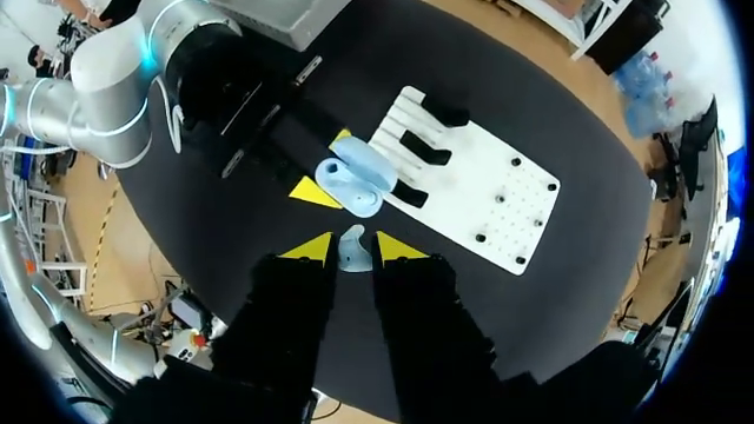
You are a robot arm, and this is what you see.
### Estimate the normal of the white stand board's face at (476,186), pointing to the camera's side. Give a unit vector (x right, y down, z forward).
x=-0.02, y=0.01, z=-1.00

